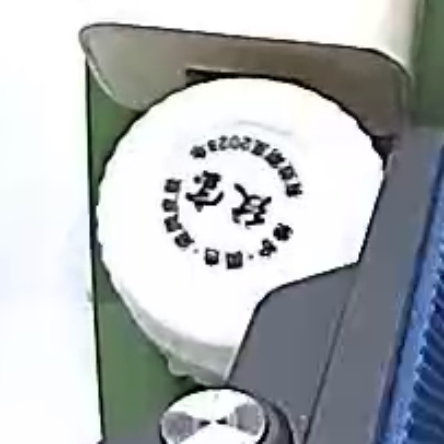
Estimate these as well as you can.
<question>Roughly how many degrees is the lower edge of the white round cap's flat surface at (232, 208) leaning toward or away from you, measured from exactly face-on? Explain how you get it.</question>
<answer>Normal (right, down, forward): (-0.15, -0.32, -0.93)
Result: 20 degrees toward me</answer>
